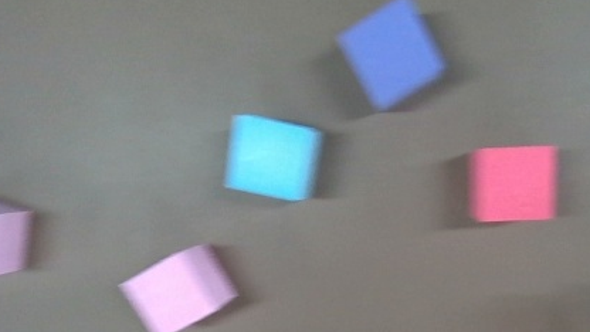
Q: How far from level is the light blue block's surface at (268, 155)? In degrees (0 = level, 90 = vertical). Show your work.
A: Normal (right, down, forward): (-0.19, 0.00, -0.98)
Up: (-0.19, 0.00, -0.98)
Result: 0 deg.
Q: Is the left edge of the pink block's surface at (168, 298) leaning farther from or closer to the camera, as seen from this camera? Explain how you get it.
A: Normal (right, down, forward): (-0.20, -0.01, -0.98)
Result: Farther.
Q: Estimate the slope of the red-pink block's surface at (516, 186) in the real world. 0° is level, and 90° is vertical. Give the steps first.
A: Normal (right, down, forward): (-0.21, 0.01, -0.98)
Up: (-0.19, 0.00, -0.98)
Result: 1 deg.
